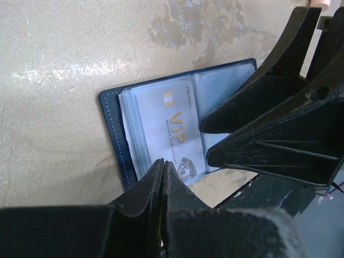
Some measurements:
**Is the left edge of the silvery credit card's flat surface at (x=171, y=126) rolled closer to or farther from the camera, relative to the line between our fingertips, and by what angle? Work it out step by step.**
Normal (right, down, forward): (0.57, 0.10, -0.81)
Line between the fingertips: (1.00, 0.00, 0.00)
Result: Closer by 35°.

